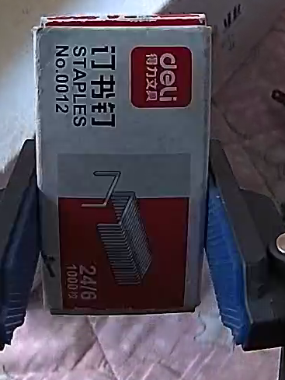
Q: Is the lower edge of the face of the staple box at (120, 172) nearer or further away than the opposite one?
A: further away
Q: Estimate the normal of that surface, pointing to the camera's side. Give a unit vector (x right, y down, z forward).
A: [0.02, 0.30, -0.96]
